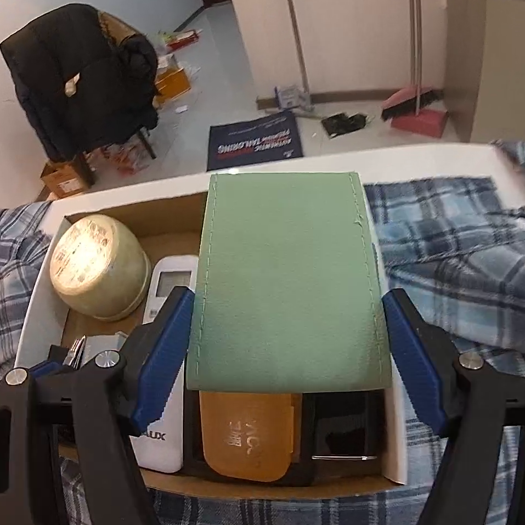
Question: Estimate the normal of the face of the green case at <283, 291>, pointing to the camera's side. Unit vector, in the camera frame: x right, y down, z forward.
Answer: (-0.06, -0.44, -0.90)

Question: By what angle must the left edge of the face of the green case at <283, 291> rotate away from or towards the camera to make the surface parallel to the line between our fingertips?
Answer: 0°

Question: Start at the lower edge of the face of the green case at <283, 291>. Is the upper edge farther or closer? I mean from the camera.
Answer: Farther

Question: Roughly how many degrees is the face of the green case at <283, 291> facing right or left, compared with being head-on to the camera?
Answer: 0°

